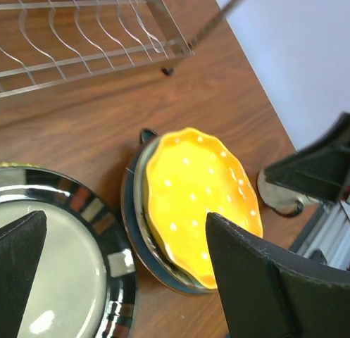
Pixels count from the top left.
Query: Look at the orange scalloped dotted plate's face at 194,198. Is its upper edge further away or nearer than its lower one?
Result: Further away
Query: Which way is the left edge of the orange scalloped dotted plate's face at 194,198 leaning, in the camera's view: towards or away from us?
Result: Towards us
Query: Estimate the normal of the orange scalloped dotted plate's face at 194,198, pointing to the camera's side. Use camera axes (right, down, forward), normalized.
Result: [0.64, -0.33, -0.69]
